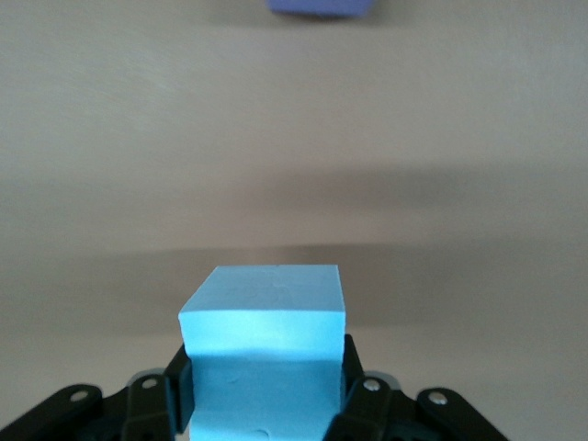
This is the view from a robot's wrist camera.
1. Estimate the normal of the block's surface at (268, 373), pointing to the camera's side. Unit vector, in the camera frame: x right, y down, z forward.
(-0.04, 0.25, -0.97)
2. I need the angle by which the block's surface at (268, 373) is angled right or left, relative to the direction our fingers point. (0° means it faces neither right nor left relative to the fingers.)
3° left.
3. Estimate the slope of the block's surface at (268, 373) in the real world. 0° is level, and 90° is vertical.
5°.
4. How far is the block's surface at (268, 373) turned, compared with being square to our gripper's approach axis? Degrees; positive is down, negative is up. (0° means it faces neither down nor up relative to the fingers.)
8
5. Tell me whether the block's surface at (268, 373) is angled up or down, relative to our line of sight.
Down.
